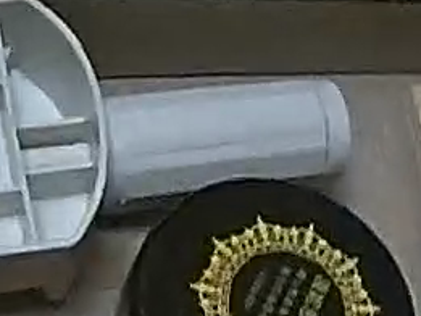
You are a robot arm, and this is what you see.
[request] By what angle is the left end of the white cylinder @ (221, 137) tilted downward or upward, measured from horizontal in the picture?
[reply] down by 7 deg
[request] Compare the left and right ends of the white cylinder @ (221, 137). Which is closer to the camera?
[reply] left
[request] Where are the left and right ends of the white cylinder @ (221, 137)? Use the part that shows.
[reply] (94, 153) and (349, 122)
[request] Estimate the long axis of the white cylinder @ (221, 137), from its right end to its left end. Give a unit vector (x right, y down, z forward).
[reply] [-0.93, 0.12, -0.34]
